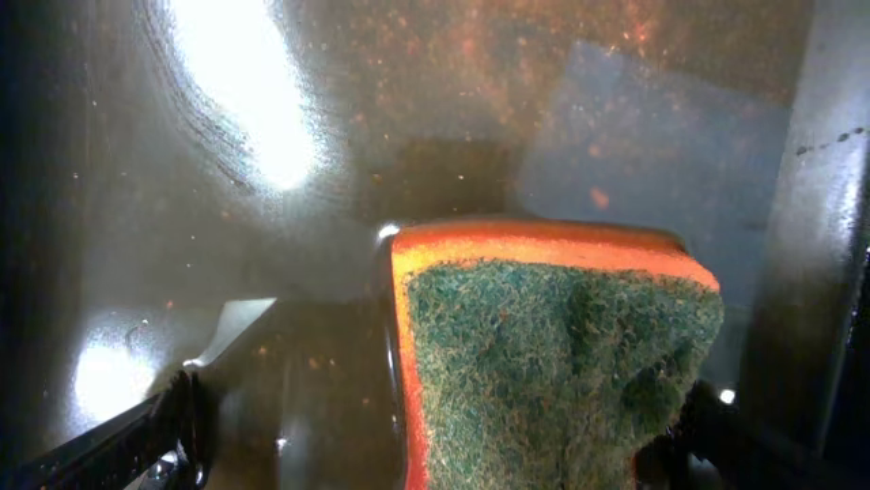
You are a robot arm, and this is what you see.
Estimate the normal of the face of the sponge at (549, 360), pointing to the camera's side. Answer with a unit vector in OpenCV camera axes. (-0.03, 0.15, -0.99)
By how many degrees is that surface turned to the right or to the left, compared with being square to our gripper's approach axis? 2 degrees to the left
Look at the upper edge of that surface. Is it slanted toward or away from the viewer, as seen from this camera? toward the viewer
